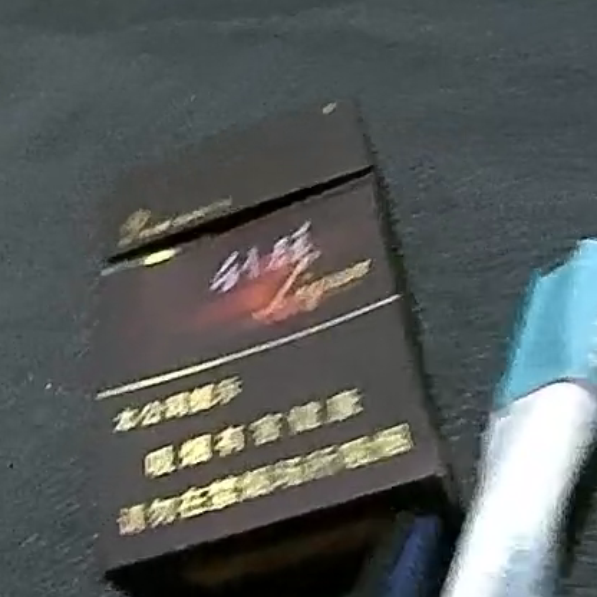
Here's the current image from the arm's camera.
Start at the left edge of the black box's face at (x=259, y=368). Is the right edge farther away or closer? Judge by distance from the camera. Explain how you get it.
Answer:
Normal (right, down, forward): [-0.35, -0.66, -0.67]
Result: Closer
